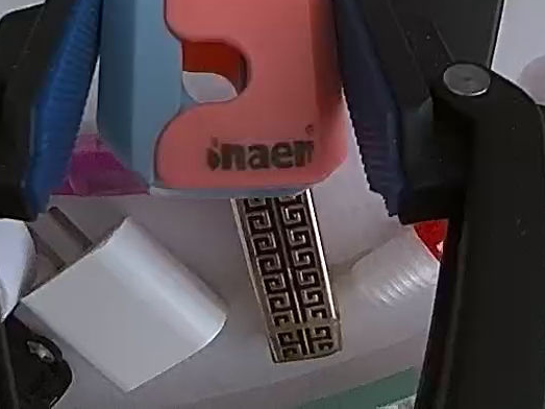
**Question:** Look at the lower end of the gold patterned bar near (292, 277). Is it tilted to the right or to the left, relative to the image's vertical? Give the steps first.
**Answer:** Ends: lower (308, 361); upper (275, 191)
Result: right

